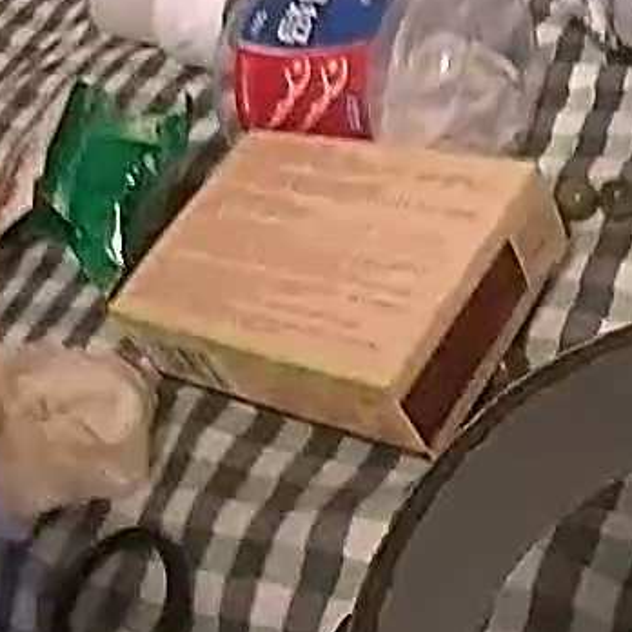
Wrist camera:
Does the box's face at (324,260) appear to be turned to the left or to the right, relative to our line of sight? to the left
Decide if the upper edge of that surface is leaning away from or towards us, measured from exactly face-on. away from us
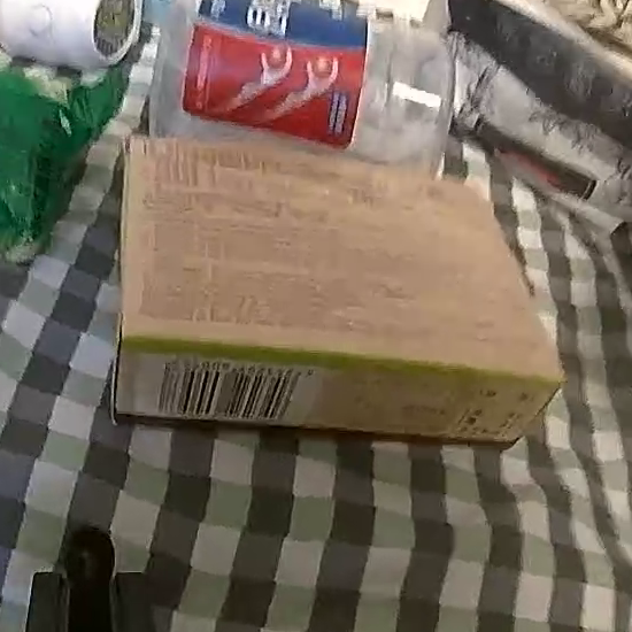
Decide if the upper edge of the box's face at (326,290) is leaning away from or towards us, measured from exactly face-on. away from us
